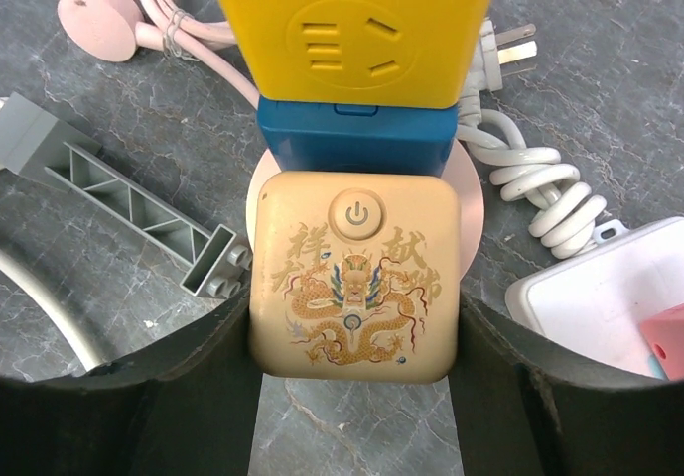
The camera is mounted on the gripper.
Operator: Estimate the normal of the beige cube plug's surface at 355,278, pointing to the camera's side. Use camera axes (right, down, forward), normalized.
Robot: (-0.05, -0.09, -0.99)
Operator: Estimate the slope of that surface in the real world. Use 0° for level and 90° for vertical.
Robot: 6°
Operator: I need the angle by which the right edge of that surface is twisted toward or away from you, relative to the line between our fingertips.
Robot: 0°
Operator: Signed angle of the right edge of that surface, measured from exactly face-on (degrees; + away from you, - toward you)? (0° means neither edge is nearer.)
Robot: -1
